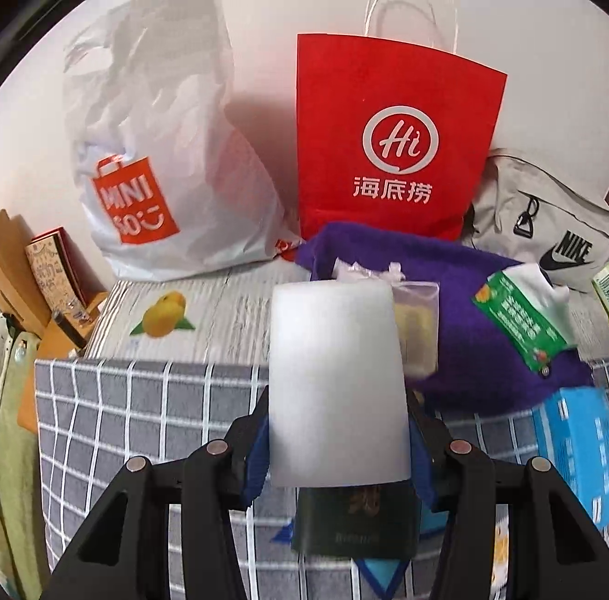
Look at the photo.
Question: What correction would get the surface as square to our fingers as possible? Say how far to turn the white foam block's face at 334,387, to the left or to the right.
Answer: 0 deg

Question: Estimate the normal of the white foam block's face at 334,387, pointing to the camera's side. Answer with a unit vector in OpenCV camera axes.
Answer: [-0.09, -0.42, -0.90]

